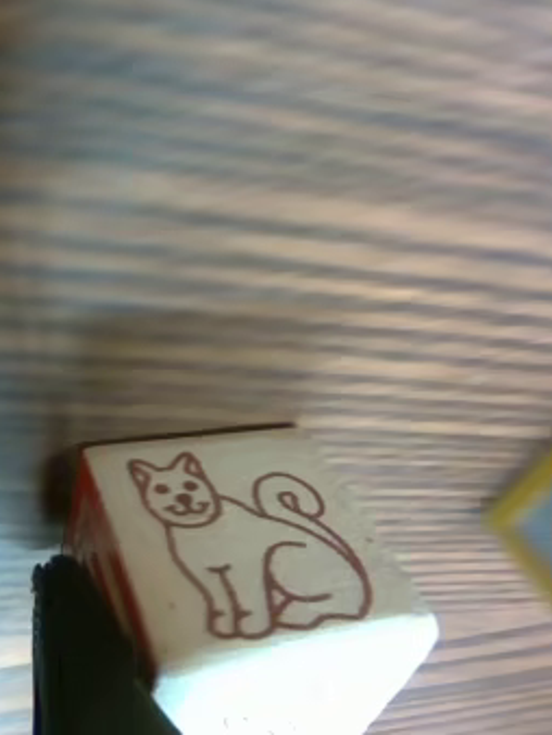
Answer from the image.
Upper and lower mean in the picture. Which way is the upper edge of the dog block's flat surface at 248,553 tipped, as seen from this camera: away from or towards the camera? away from the camera
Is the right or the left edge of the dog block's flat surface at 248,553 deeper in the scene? the right edge
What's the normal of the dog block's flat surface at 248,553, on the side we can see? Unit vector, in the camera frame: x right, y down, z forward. [0.25, -0.80, -0.55]
